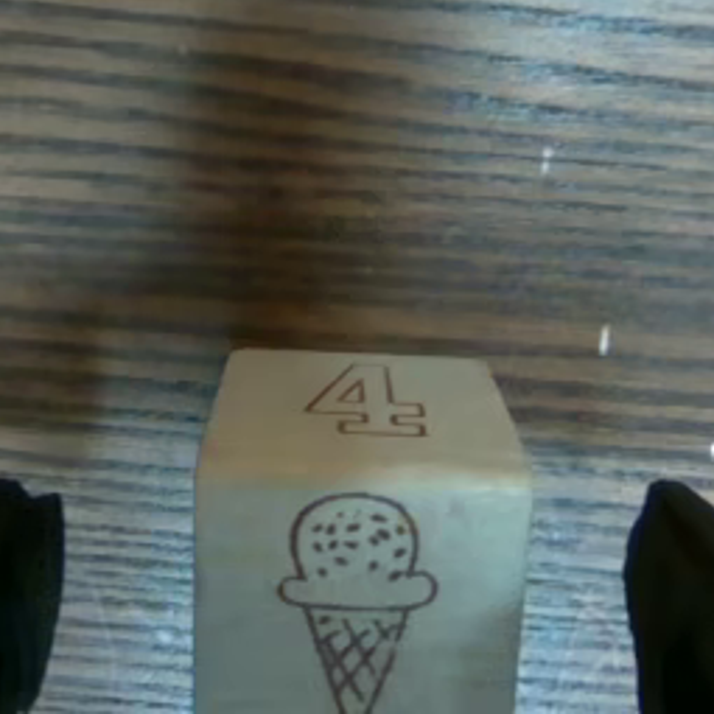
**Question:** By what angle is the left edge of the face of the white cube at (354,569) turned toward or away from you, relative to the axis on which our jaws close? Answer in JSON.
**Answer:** {"direction": "toward", "degrees": 1}

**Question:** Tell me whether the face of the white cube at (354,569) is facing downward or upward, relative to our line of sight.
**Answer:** down

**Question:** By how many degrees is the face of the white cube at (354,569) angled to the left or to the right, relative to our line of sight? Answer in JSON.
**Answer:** {"direction": "right", "degrees": 4}

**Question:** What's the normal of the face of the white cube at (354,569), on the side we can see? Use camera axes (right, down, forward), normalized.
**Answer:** [0.06, 0.27, -0.96]

